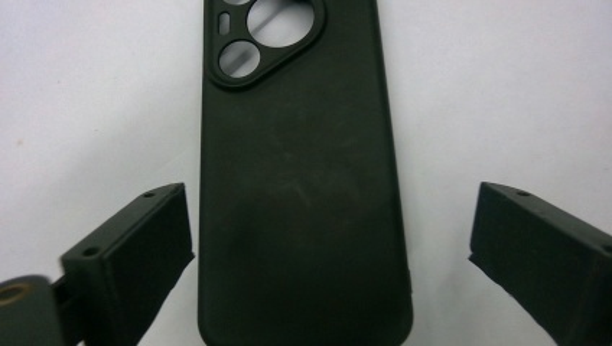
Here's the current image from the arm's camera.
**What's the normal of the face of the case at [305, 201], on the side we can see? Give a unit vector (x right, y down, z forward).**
(-0.10, -0.20, -0.98)

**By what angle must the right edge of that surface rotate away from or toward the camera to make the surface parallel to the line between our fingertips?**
turn it away from the camera by 6°

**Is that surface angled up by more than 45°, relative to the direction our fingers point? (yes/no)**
no

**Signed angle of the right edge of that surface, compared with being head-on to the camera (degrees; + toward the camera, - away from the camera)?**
6

